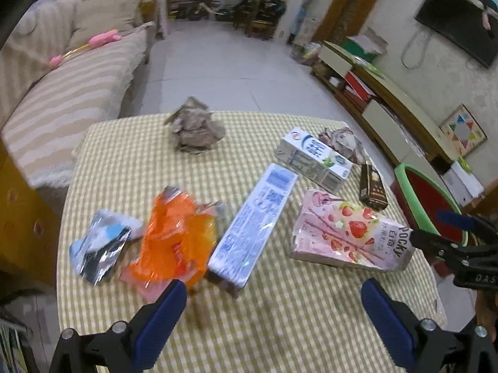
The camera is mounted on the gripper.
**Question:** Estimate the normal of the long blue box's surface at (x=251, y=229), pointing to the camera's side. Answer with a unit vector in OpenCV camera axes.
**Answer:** x=0.22, y=-0.63, z=-0.75

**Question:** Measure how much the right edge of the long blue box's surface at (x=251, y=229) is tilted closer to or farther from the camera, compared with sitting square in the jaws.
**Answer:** Farther from the camera by 17 degrees.

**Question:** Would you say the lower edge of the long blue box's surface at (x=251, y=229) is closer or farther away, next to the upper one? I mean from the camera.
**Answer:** Closer.

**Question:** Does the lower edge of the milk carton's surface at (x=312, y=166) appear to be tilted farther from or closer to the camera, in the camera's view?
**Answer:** Farther from the camera.

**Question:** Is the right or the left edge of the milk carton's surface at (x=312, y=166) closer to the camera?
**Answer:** The right edge.

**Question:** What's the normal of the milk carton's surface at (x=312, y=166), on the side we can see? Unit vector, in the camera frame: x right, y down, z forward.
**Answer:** x=-0.55, y=0.55, z=-0.63

